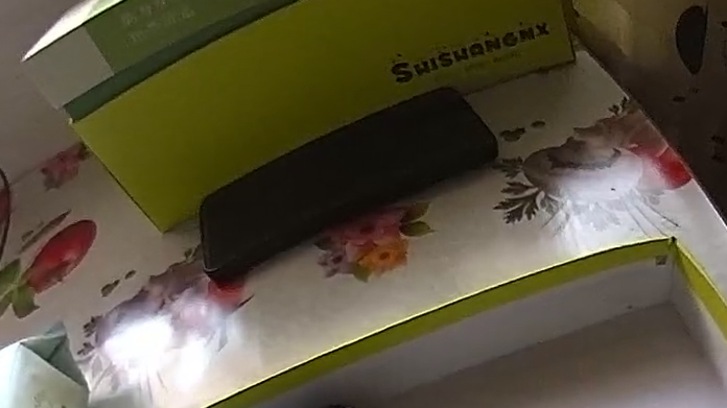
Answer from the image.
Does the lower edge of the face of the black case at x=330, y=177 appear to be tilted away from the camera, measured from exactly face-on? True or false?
False.
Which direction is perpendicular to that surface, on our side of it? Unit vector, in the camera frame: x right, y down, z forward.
x=-0.36, y=-0.70, z=-0.61
